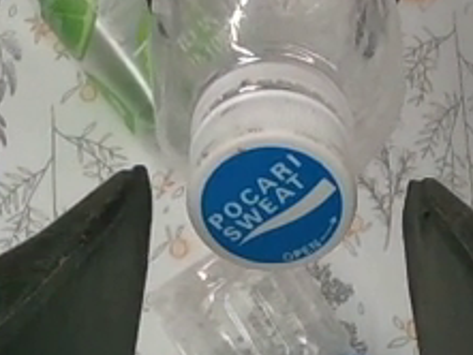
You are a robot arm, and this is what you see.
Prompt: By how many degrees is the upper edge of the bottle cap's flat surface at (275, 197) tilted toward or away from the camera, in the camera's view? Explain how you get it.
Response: Normal (right, down, forward): (-0.05, 0.51, -0.86)
Result: toward by 32°

